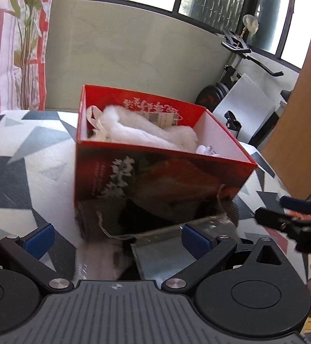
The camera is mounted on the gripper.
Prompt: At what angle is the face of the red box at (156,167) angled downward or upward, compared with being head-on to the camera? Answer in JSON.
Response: {"direction": "down", "degrees": 41}

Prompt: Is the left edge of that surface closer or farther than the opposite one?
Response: closer

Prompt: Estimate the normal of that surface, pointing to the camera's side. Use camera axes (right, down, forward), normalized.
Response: (0.24, 0.65, -0.72)

